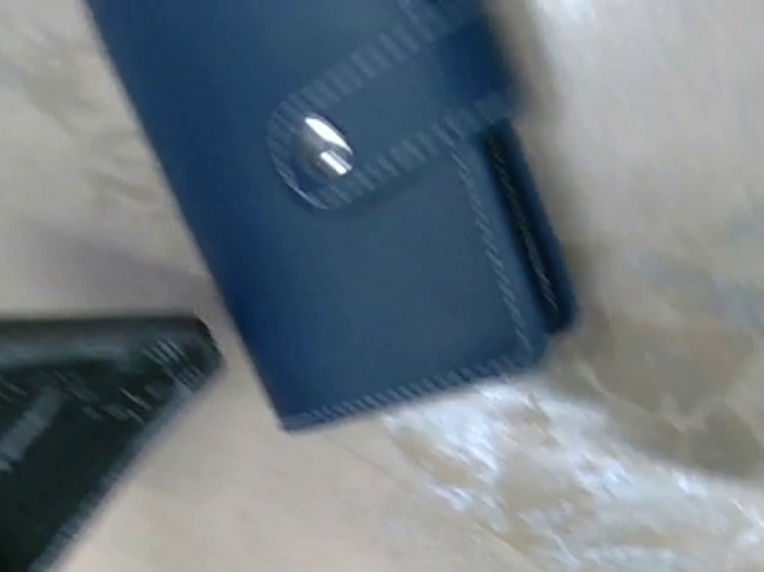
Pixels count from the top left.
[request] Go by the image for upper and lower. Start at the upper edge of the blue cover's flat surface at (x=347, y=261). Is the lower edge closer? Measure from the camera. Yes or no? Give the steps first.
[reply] Normal (right, down, forward): x=-0.48, y=0.27, z=-0.83
Result: no
